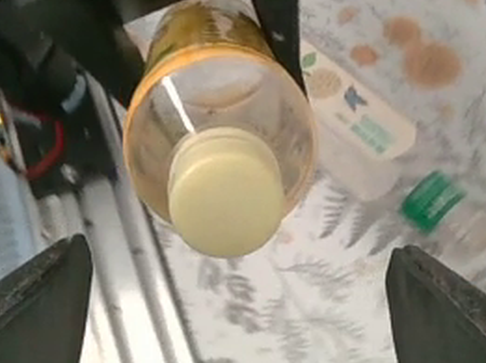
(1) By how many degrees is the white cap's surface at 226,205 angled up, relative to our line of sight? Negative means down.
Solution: -18
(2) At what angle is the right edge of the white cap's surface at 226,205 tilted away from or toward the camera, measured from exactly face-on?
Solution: 4° away.
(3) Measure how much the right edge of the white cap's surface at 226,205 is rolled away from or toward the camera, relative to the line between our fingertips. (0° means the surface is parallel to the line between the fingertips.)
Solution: 5° away.
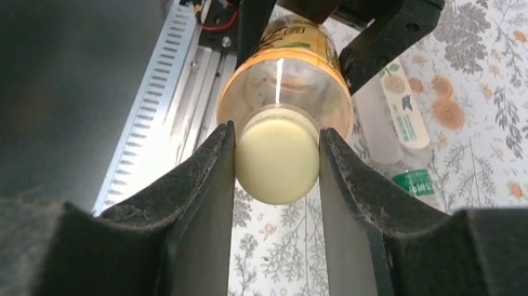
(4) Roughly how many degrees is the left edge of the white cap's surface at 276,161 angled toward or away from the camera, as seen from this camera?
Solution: 2° away.
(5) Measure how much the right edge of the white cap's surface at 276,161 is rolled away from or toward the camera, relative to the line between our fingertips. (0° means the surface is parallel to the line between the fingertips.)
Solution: 0°.
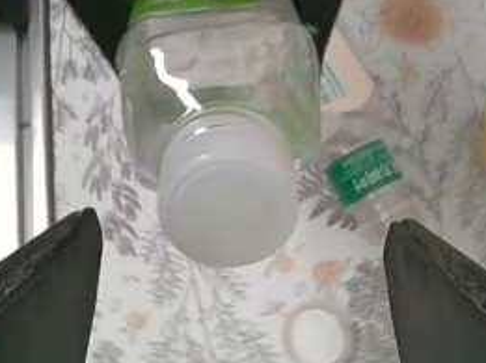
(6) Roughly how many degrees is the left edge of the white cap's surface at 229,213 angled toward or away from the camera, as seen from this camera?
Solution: 2° toward.
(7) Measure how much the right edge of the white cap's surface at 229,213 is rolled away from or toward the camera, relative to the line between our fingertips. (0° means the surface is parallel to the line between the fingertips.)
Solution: 3° away.
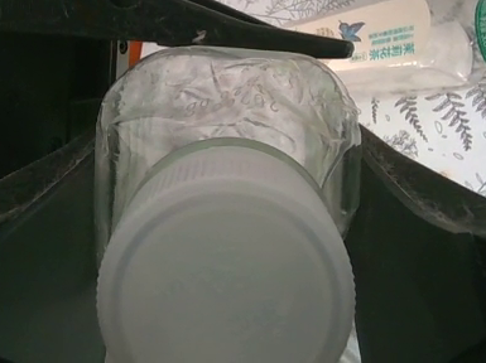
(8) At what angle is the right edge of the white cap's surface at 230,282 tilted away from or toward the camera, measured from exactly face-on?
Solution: 3° away.
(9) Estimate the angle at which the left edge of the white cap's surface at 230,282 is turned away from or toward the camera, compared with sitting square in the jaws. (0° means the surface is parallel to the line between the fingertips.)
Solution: 4° toward.
